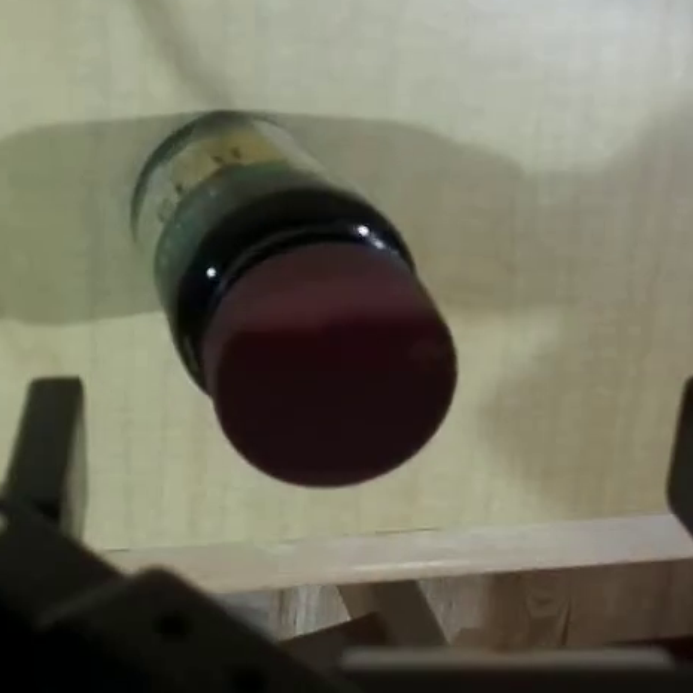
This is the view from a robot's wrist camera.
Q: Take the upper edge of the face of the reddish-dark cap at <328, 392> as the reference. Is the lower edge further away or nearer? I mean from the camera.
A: further away
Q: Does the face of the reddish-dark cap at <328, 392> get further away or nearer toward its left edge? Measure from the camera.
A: nearer
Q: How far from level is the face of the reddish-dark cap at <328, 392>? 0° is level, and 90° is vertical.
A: 5 degrees
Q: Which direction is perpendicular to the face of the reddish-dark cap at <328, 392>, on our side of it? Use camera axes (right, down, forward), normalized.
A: [0.22, 0.35, -0.91]
